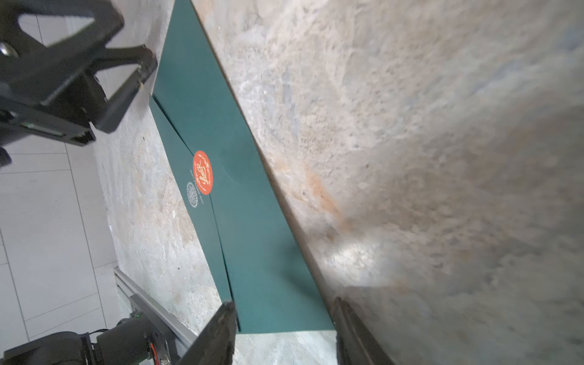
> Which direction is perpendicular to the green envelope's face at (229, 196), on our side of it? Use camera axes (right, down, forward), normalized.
(-0.63, 0.12, -0.76)
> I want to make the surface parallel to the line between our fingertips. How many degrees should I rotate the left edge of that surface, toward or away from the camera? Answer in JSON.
{"turn": "toward", "degrees": 41}
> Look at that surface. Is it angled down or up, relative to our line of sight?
Down.
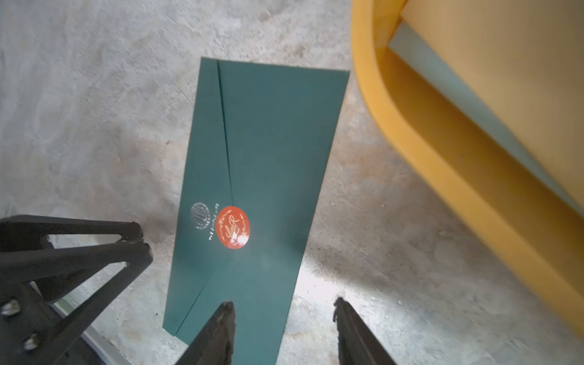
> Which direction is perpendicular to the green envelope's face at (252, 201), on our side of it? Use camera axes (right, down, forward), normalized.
(-0.31, 0.02, -0.95)
